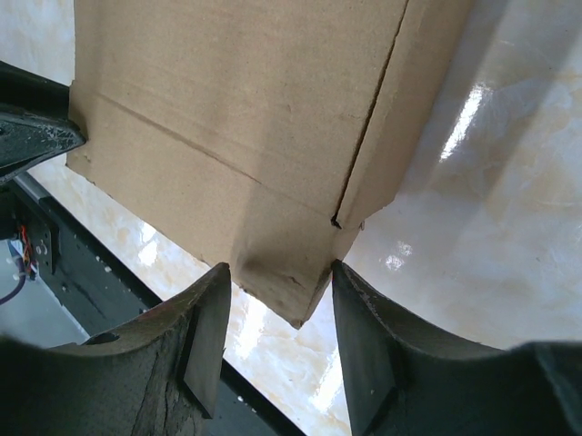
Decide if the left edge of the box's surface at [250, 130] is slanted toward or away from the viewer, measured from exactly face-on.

away

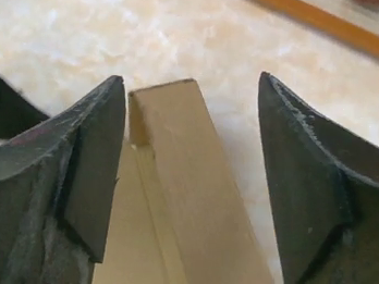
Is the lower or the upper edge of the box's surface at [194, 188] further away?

upper

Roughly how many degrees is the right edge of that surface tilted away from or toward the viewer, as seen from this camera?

away by 15°

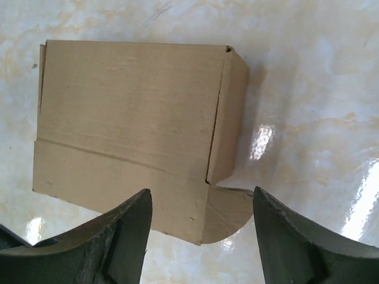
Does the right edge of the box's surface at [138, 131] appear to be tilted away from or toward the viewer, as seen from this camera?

toward

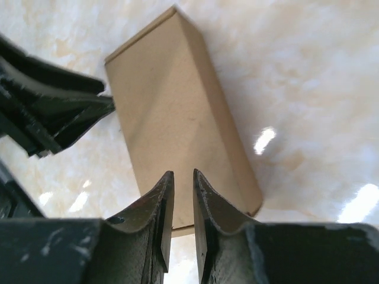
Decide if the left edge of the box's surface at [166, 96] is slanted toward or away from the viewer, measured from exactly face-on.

away

